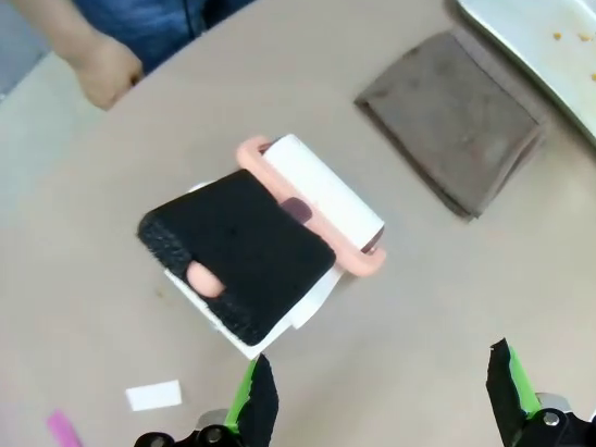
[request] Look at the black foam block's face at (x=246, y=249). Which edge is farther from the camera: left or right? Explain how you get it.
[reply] Normal (right, down, forward): x=0.54, y=-0.64, z=-0.55
Result: right
